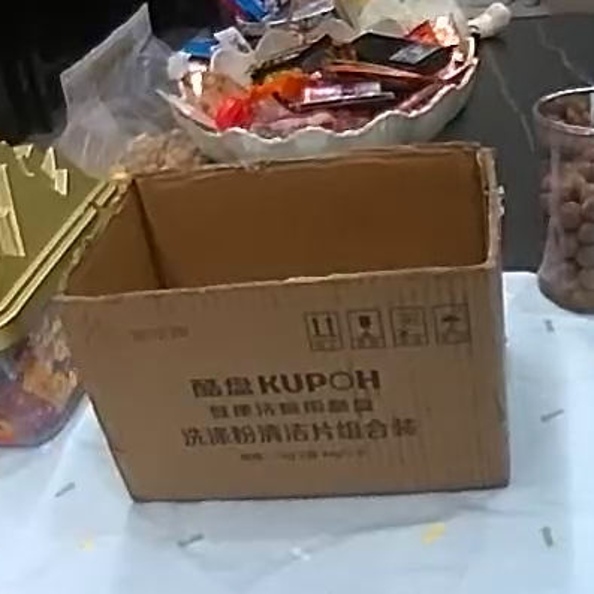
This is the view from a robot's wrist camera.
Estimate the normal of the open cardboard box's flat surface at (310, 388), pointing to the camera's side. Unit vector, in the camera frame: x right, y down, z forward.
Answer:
(-0.16, 0.57, -0.81)
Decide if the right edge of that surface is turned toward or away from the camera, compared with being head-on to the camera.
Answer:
toward
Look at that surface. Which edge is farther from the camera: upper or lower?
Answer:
lower
